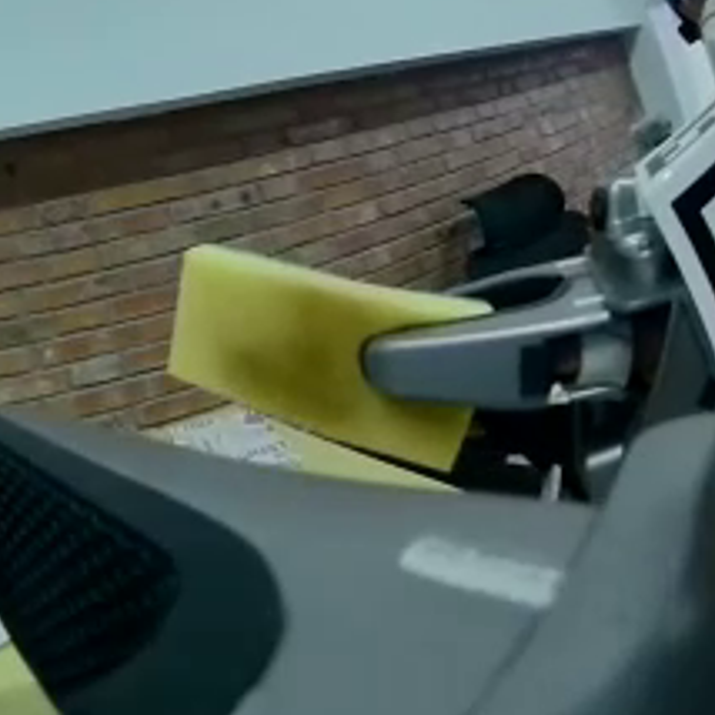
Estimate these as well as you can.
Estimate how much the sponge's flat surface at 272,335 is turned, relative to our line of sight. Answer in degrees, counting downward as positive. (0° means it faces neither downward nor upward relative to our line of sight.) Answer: 16
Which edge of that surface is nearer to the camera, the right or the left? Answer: right
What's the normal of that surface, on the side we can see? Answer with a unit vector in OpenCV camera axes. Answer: (-0.16, 0.29, -0.94)
